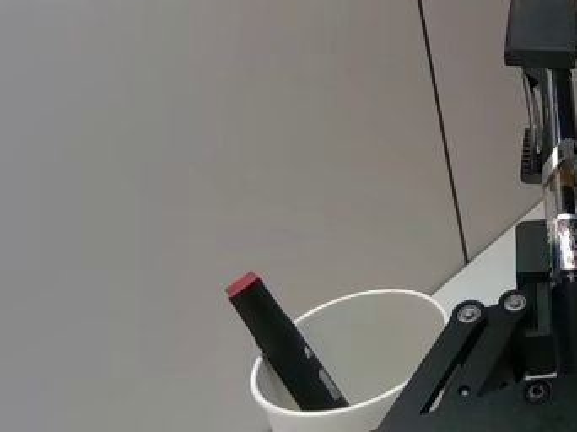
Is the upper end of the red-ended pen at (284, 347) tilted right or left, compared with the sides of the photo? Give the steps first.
Ends: upper (239, 278); lower (331, 419)
Result: left
